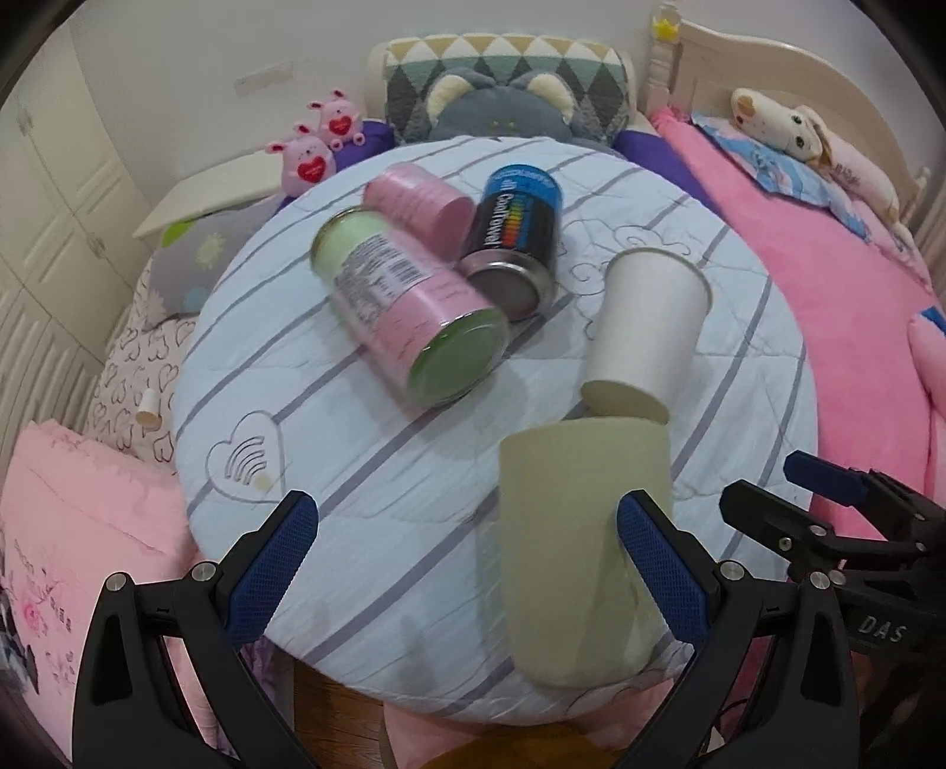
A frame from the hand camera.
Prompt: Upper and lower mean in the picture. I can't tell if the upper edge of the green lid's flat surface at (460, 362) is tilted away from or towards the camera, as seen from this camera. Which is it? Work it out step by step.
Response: Normal (right, down, forward): (0.61, 0.66, -0.43)
Result: Towards.

